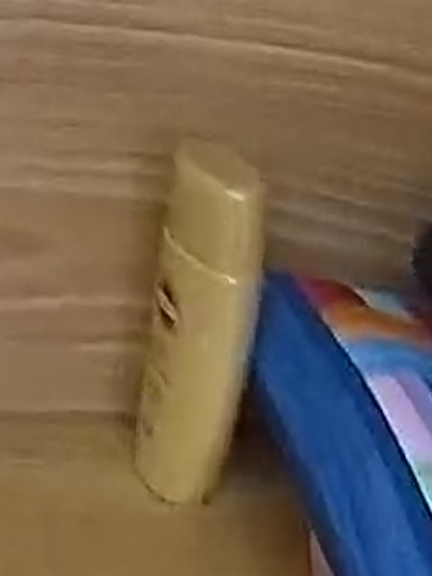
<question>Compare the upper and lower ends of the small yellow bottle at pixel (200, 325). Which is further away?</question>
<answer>lower</answer>
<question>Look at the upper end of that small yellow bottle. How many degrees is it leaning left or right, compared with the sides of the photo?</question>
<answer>right by 8°</answer>
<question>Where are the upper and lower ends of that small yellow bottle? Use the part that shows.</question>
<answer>(218, 144) and (170, 504)</answer>
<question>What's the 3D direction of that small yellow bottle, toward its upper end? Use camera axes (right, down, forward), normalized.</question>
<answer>(0.16, -0.90, -0.40)</answer>
